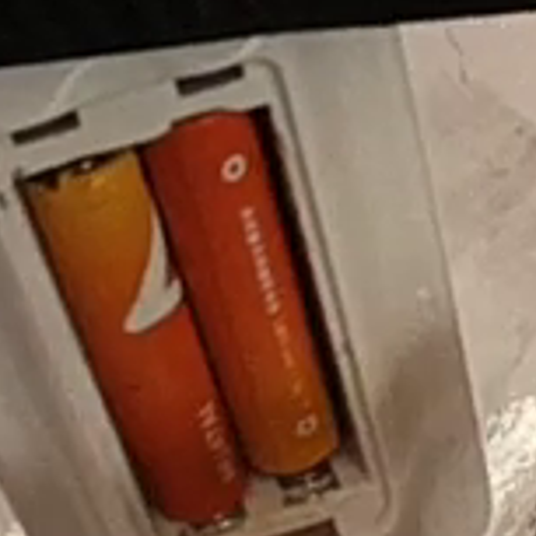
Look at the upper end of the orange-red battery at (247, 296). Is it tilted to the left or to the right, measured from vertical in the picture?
to the left
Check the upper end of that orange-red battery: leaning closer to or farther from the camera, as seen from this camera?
closer to the camera
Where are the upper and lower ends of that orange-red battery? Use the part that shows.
(197, 118) and (300, 473)
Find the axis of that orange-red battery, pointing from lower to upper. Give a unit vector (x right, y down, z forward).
(-0.21, -0.78, -0.58)
